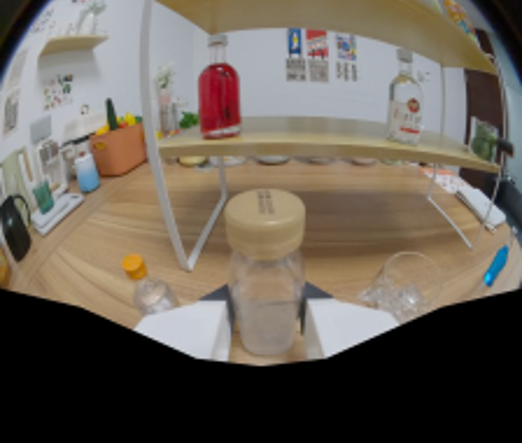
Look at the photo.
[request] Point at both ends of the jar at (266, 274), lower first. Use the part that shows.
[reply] (268, 355) and (264, 189)
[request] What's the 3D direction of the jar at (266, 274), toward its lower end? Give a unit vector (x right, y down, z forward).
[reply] x=0.03, y=0.91, z=0.41
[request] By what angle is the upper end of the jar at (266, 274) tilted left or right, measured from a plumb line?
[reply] 0 degrees.
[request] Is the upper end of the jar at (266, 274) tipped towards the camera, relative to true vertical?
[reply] Nope.
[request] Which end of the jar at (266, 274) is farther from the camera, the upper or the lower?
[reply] Lower.
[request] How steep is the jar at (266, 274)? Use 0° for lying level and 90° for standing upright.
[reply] 79 degrees.
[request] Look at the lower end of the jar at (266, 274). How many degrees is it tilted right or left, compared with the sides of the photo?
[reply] Right by 1 degree.
